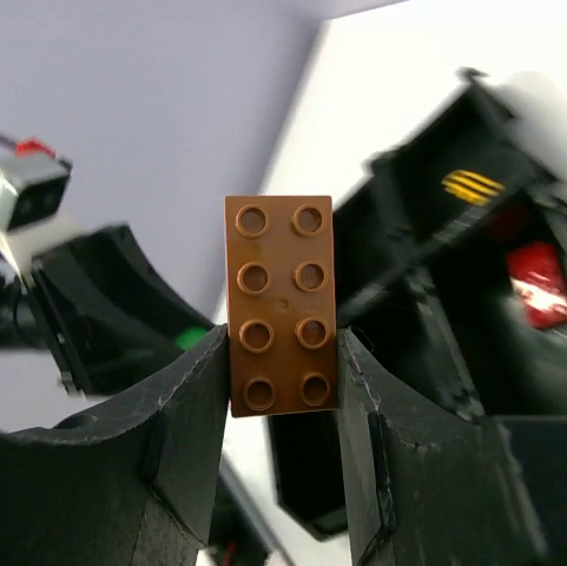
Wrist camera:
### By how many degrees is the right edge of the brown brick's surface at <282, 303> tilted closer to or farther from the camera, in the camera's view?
Farther from the camera by 5 degrees.

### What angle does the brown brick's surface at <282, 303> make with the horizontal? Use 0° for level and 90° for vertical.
61 degrees.

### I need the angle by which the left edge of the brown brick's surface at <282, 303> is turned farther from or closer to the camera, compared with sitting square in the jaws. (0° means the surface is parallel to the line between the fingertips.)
Closer to the camera by 8 degrees.

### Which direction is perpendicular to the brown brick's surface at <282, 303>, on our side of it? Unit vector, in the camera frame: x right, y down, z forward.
[0.09, -0.02, -1.00]

